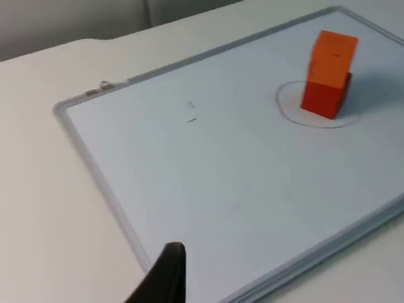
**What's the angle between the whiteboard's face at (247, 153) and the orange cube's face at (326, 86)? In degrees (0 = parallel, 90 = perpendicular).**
88 degrees

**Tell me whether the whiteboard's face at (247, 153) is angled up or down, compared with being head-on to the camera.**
up

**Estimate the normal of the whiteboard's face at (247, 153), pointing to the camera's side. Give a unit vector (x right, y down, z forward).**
(-0.02, -0.69, -0.73)

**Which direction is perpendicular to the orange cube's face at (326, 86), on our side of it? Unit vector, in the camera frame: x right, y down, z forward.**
(-0.52, 0.66, -0.55)

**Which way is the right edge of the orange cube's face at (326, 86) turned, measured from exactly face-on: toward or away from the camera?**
toward the camera

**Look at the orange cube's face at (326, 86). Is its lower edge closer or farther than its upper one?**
farther

